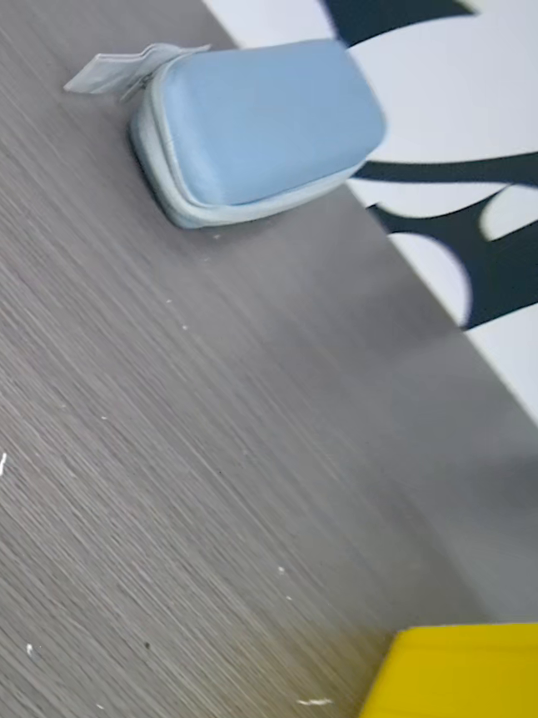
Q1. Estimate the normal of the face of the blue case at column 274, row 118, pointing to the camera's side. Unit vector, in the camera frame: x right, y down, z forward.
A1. [0.82, -0.25, -0.52]

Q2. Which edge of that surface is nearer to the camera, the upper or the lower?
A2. Lower.

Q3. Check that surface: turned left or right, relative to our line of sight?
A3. Right.

